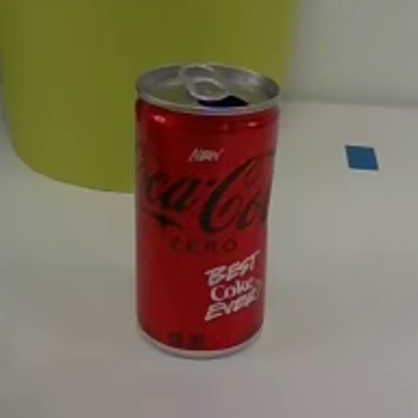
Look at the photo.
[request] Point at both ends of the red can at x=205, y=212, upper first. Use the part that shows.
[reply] x=214, y=66 and x=196, y=355
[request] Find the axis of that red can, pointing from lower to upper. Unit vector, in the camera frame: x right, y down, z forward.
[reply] (0.06, -0.90, -0.44)
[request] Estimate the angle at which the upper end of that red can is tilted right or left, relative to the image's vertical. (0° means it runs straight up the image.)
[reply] 4° right
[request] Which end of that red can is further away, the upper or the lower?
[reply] lower
